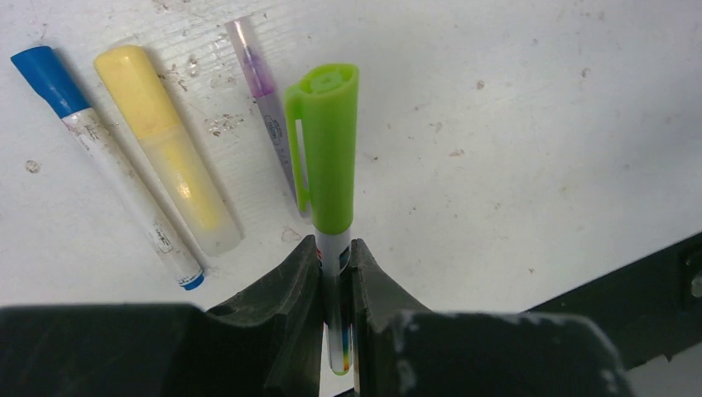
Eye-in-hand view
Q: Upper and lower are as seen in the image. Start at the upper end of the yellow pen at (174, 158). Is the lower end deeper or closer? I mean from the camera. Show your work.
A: Ends: lower (226, 251); upper (114, 48)
Axis, upper to lower (right, down, forward): x=0.27, y=0.85, z=0.46
Result: Deeper
